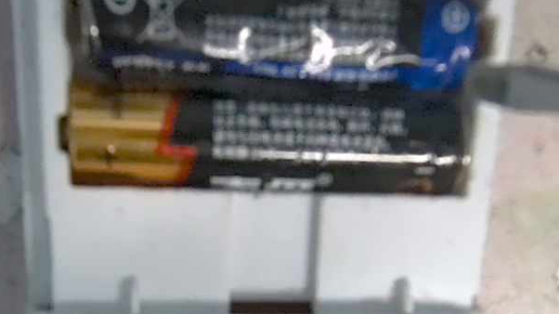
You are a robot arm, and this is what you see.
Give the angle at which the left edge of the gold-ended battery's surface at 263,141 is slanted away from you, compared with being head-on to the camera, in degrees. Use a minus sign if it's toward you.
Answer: -11
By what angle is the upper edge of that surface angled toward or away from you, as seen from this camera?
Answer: away by 3 degrees
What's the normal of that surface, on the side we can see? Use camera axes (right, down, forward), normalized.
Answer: [0.21, -0.03, -0.98]
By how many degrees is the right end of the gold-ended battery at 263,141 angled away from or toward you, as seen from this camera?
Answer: away by 12 degrees
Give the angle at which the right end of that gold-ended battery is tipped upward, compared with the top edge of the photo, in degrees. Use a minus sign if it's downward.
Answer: -3
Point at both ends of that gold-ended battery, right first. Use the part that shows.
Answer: 468,151 and 60,132
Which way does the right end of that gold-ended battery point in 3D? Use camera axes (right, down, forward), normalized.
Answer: [0.98, 0.04, 0.21]
